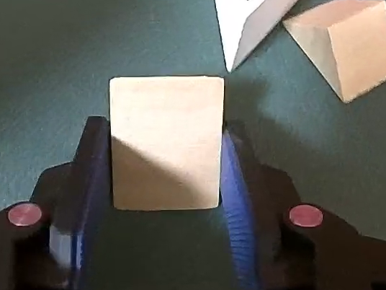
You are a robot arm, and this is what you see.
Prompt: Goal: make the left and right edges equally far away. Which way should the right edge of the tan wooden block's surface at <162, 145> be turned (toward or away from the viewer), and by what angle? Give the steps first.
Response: Normal (right, down, forward): x=0.08, y=0.31, z=-0.95
Result: Turn it 1 deg toward the viewer.

